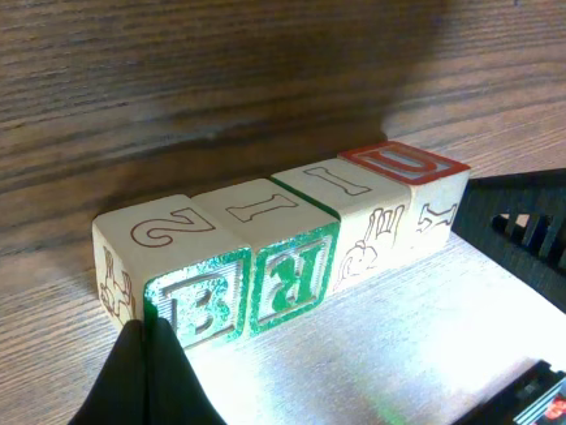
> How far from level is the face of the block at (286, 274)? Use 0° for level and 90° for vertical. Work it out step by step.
Normal (right, down, forward): x=0.68, y=0.39, z=-0.62
Up: x=0.67, y=0.42, z=-0.61
Result: 2°
